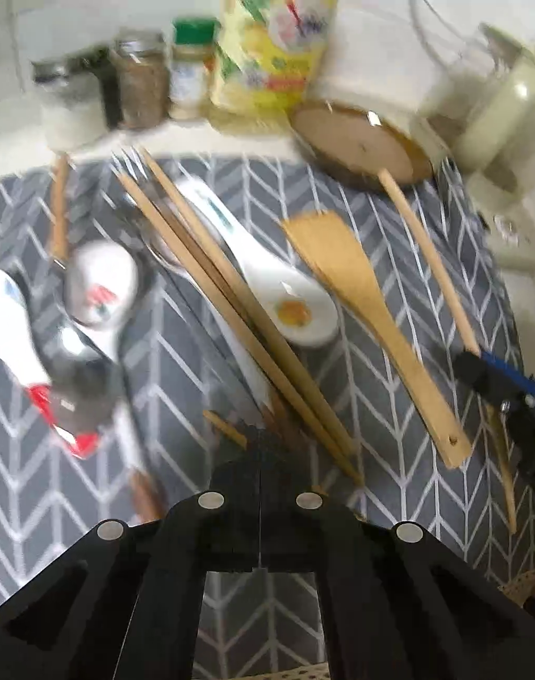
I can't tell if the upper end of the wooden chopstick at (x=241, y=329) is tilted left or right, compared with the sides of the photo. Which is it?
Left
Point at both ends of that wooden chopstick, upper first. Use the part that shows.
(x=120, y=174) and (x=361, y=485)
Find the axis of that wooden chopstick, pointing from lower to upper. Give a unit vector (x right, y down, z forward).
x=-0.61, y=-0.79, z=0.04
